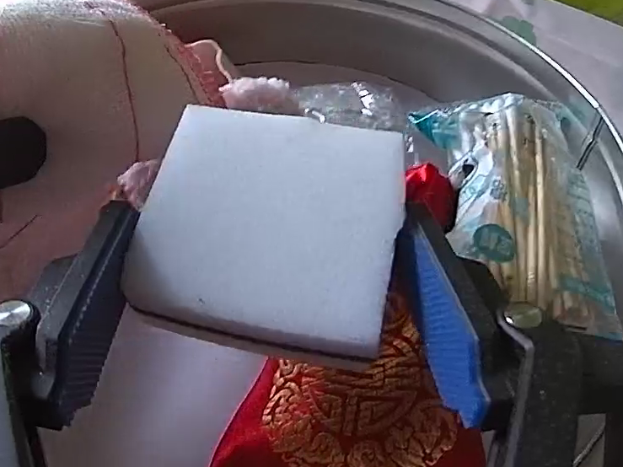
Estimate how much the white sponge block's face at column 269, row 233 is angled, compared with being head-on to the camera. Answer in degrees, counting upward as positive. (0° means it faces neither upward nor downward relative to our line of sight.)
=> 24
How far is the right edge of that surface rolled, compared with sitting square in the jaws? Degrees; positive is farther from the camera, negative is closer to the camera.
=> -5
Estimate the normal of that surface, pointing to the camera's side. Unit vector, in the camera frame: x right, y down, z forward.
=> [-0.01, -0.40, -0.92]
